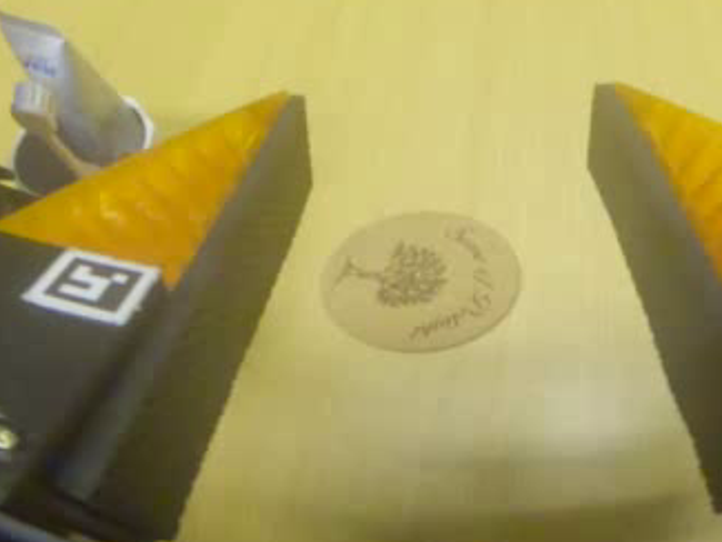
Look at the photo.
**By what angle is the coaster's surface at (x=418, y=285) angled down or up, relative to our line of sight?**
24° up

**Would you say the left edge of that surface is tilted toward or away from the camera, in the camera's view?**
away

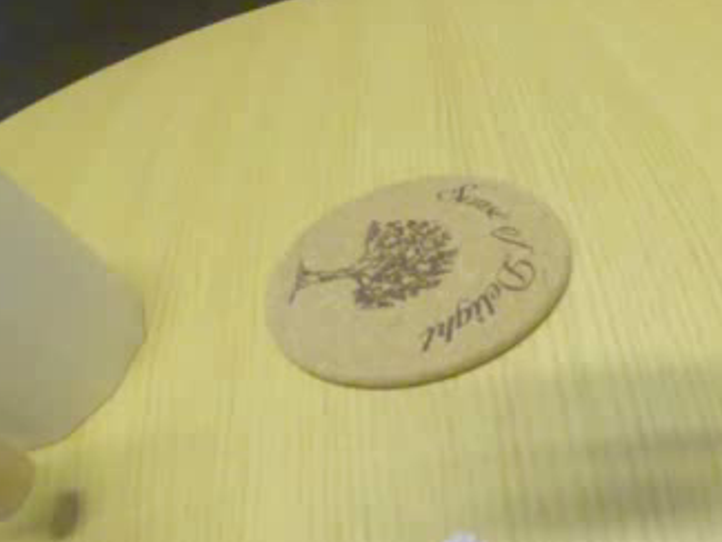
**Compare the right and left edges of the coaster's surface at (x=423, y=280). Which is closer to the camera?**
right

